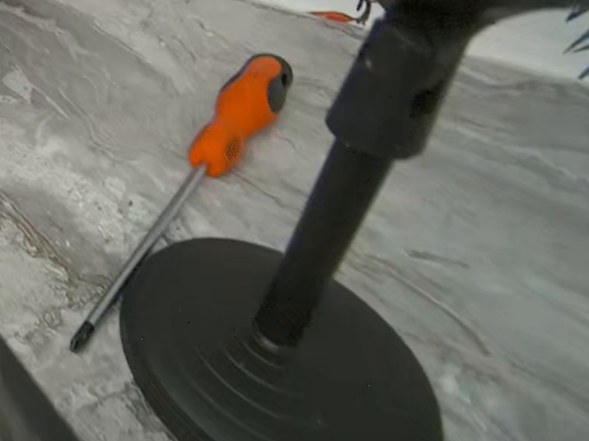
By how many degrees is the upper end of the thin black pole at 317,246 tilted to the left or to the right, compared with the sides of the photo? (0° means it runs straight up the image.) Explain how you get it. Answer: Ends: upper 366,150; lower 269,340
Result: 27 degrees to the right
